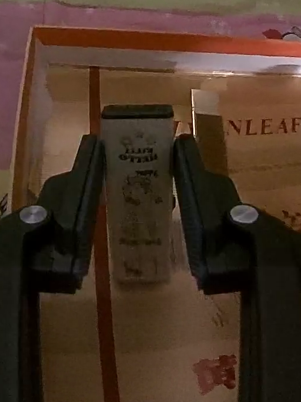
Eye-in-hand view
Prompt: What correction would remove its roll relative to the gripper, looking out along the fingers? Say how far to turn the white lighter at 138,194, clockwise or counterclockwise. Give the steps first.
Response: Ends: upper 136,104; lower 141,282
Axis, lower to upper (right, down, forward): (-0.02, -0.88, -0.47)
Fingers: (-0.04, -0.63, 0.78)
Result: Turn it 2 degrees CW.

